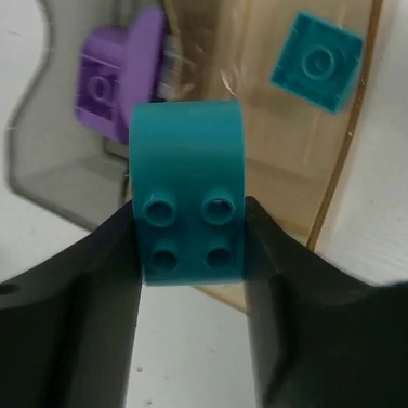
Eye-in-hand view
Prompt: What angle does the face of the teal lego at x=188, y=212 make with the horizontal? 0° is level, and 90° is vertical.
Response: 32°

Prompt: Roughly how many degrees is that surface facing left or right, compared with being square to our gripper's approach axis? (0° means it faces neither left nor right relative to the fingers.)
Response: right by 2°

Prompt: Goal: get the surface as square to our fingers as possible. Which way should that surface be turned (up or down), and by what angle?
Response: turn it down by 34°

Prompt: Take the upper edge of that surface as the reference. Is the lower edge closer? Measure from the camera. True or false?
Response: false

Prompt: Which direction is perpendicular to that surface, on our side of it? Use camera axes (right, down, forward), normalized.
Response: x=0.02, y=0.39, z=-0.92

